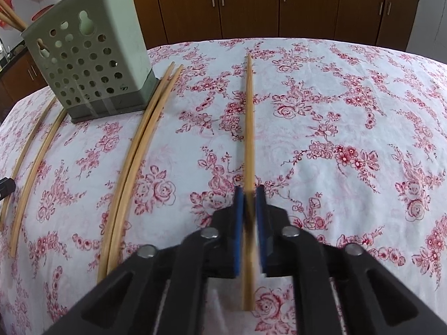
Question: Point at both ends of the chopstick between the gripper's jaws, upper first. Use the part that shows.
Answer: (249, 53) and (249, 310)

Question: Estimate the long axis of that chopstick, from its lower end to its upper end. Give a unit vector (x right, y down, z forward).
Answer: x=0.08, y=-0.84, z=0.53

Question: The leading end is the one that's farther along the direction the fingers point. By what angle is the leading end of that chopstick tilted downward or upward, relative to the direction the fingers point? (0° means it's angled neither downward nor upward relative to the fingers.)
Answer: 36° up

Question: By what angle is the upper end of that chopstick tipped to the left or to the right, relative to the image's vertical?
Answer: 0°

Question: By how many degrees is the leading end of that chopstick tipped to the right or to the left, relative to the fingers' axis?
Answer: 0°

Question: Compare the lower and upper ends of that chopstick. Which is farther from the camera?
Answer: upper

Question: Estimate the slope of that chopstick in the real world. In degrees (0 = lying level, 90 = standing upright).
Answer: 0°

